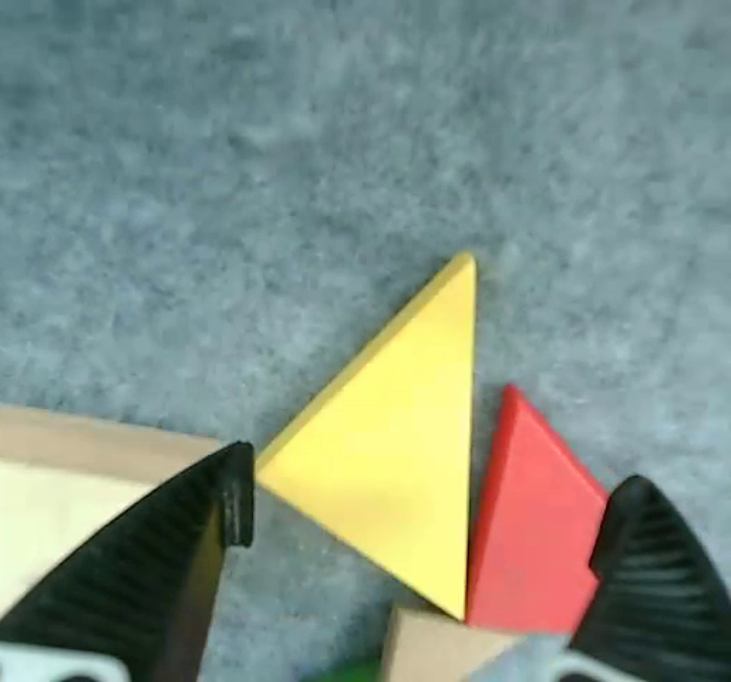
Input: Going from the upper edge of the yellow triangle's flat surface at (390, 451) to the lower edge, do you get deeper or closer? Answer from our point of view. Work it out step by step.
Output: Normal (right, down, forward): x=0.10, y=0.41, z=-0.91
Result: deeper
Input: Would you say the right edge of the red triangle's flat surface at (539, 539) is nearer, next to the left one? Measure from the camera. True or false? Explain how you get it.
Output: Normal (right, down, forward): x=0.08, y=0.41, z=-0.91
Result: false
